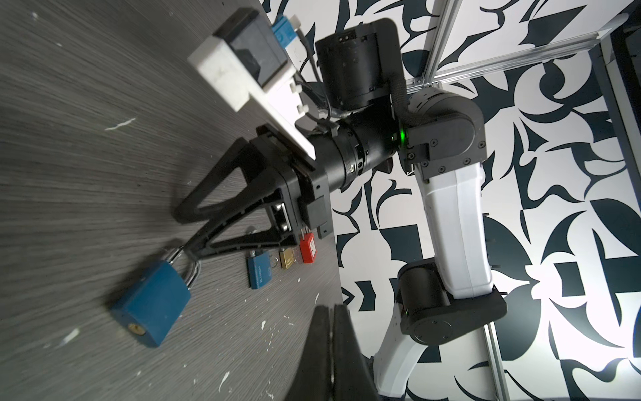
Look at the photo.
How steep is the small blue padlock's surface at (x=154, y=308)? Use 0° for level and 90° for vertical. 4°
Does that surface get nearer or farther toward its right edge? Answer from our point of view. Farther
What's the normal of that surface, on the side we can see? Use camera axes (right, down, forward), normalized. x=0.94, y=-0.16, z=-0.31
